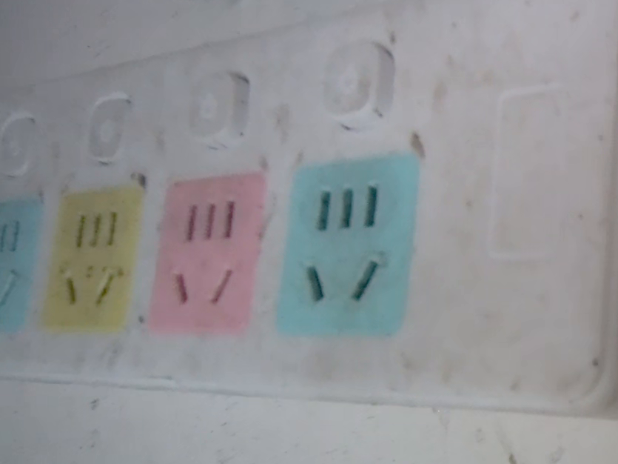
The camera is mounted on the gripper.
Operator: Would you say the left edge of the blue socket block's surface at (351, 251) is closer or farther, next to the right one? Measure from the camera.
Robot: farther
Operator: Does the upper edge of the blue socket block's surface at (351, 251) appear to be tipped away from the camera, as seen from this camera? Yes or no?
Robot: yes
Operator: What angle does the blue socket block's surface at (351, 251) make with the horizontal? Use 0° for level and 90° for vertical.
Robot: 1°
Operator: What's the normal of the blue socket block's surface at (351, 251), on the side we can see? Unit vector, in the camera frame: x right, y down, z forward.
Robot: [-0.79, -0.25, -0.55]
